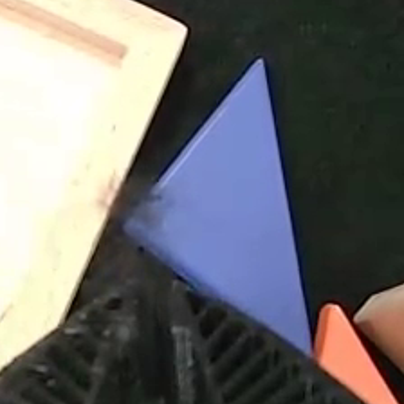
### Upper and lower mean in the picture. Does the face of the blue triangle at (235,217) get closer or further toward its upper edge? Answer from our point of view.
further

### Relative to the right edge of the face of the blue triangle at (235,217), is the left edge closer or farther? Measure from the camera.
closer

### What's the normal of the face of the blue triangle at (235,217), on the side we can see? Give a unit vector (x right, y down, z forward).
(0.16, -0.22, -0.96)

